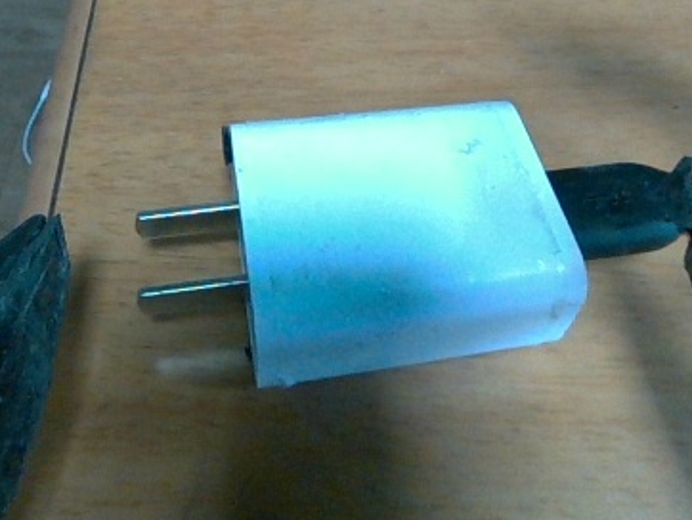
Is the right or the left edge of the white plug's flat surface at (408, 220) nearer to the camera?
The left edge
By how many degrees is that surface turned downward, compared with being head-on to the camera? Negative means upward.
-32
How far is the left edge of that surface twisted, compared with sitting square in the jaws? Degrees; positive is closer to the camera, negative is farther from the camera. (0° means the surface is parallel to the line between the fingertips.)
1
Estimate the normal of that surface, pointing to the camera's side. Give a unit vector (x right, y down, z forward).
[0.10, -0.48, -0.87]
